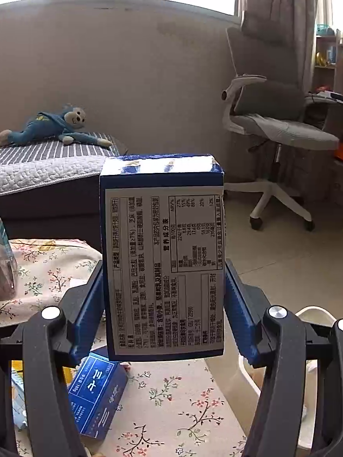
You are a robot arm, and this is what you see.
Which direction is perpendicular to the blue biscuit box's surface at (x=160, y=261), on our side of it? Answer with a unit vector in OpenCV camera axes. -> x=0.06, y=0.02, z=-1.00
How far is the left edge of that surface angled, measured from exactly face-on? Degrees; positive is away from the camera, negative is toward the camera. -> -1
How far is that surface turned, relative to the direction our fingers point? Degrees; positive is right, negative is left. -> 1
